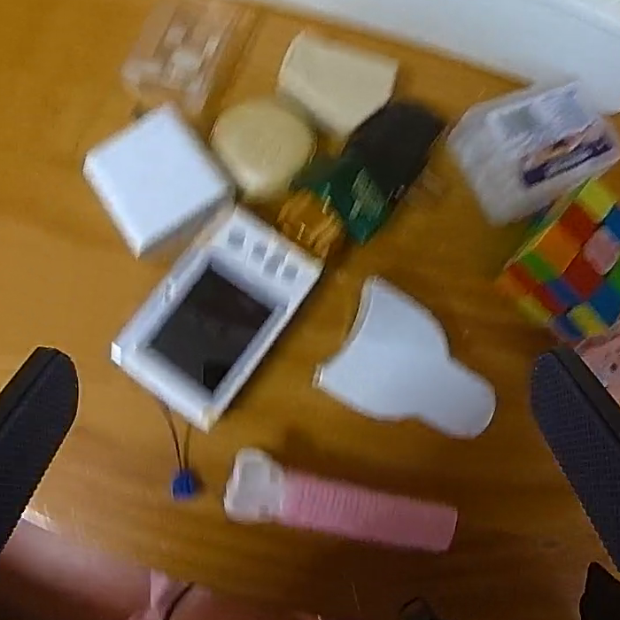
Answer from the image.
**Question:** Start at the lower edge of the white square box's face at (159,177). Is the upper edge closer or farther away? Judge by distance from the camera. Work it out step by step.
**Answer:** Normal (right, down, forward): [0.10, -0.12, -0.99]
Result: Farther away.

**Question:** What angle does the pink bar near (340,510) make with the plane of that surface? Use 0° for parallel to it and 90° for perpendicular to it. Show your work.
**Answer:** Ends: left (227,481); right (455,531)
Axis, right to left (right, down, forward): [-0.95, -0.30, -0.12]
Other normal: [0.10, -0.12, -0.99]
Result: 3°.

